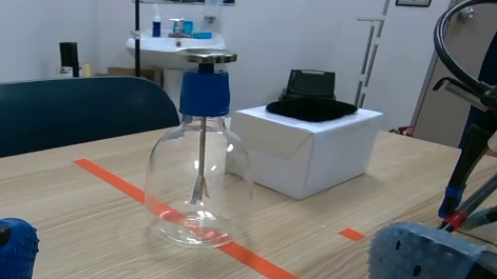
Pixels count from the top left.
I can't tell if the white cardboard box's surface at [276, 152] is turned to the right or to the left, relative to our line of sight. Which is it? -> to the left
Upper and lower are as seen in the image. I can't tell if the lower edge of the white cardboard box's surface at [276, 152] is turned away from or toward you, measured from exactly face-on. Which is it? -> away from me
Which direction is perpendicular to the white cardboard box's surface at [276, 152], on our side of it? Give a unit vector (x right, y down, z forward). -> [-0.64, 0.15, -0.75]
